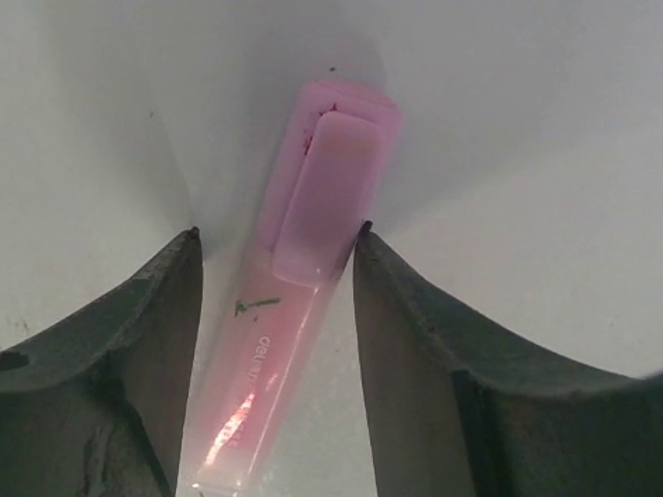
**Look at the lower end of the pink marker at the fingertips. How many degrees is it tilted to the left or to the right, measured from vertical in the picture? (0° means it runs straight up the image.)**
20° left

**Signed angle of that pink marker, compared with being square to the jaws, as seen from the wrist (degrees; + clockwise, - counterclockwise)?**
19

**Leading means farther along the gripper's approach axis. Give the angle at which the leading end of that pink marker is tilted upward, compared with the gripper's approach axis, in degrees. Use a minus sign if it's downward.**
60

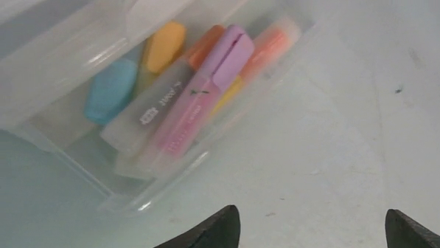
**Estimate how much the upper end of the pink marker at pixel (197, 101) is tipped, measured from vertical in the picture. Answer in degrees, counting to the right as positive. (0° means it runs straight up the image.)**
34

